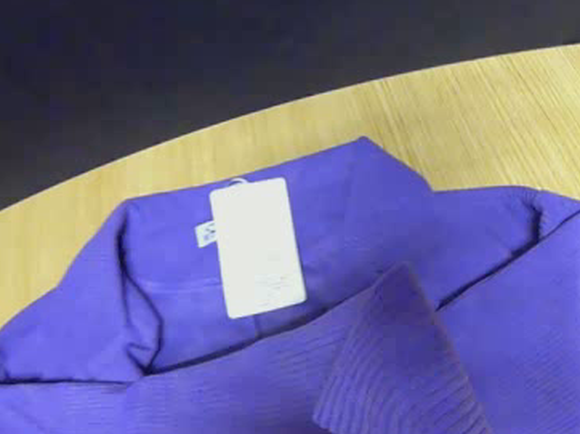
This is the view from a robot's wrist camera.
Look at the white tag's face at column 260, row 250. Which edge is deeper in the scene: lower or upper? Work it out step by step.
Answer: Normal (right, down, forward): [-0.25, -0.45, -0.86]
Result: The upper edge
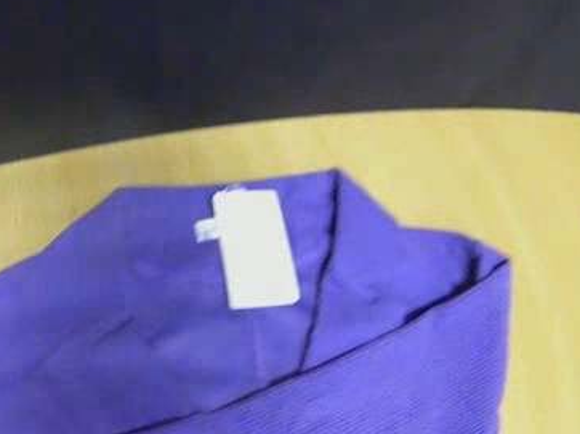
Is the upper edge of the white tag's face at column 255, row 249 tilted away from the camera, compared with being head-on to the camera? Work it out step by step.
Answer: Normal (right, down, forward): [0.21, -0.49, -0.85]
Result: Yes
